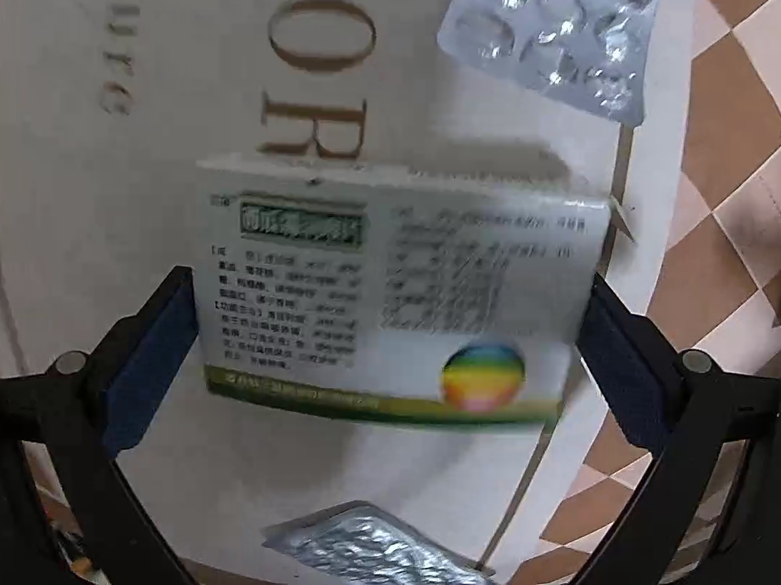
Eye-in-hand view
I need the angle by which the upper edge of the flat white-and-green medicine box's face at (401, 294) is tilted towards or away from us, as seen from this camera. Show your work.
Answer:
Normal (right, down, forward): x=-0.03, y=0.40, z=-0.91
Result: Towards by 24°.
